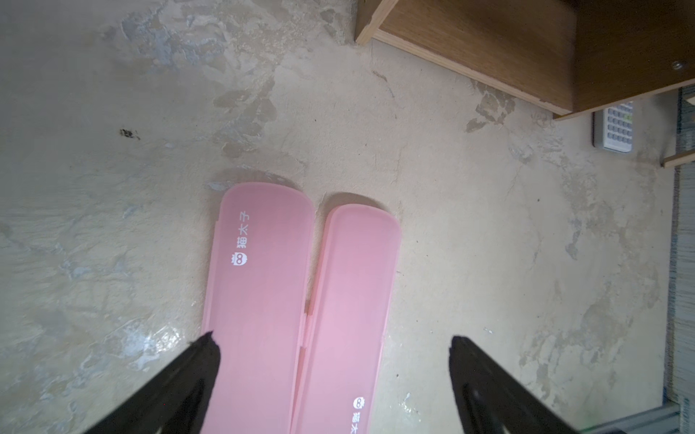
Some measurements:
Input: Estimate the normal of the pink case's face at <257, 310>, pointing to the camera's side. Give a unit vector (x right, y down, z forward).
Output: x=0.40, y=0.02, z=-0.92
